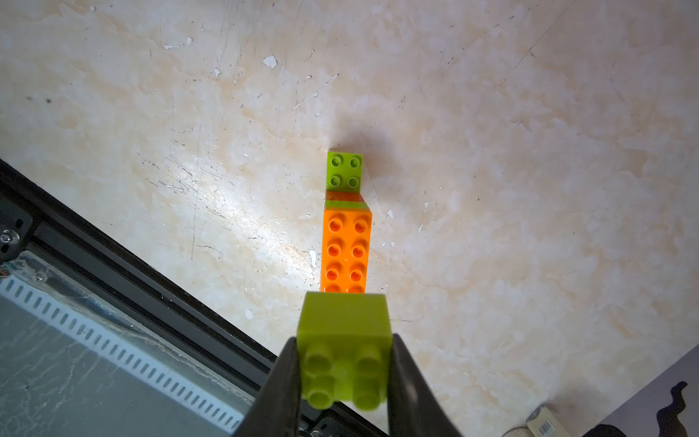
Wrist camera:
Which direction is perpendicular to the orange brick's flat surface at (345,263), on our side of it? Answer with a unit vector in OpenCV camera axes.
x=0.01, y=0.23, z=-0.97
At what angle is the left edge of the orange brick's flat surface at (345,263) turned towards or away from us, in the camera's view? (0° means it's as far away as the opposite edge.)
0 degrees.
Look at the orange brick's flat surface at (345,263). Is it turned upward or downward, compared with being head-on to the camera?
Down.
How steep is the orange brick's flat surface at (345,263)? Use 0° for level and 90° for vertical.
4 degrees.
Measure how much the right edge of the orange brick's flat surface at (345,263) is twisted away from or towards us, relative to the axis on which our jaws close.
Towards by 1 degree.
